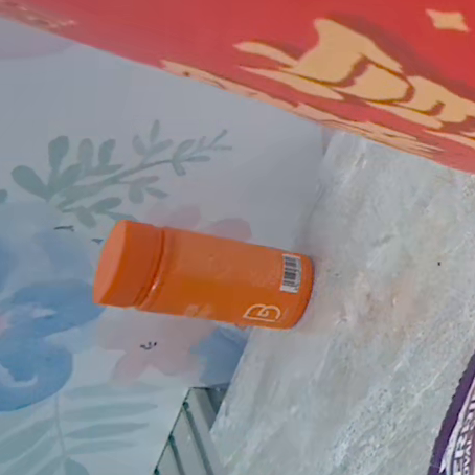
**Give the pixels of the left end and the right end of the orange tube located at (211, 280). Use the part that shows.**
(98, 259) and (309, 298)

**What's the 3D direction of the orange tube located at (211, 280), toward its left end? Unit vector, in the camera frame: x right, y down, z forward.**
x=-0.93, y=-0.27, z=-0.26

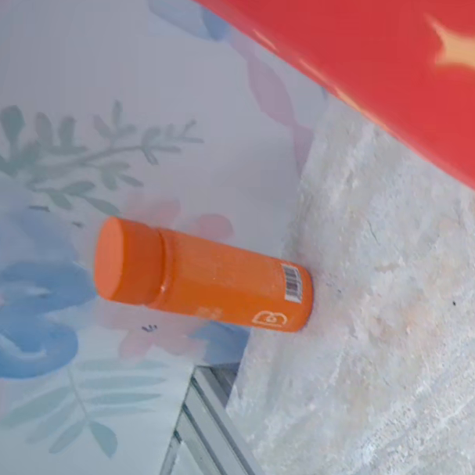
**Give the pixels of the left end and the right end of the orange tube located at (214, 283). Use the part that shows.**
(95, 254) and (312, 306)

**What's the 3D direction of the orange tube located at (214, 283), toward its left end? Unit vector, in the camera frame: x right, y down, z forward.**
x=-0.92, y=-0.23, z=-0.33

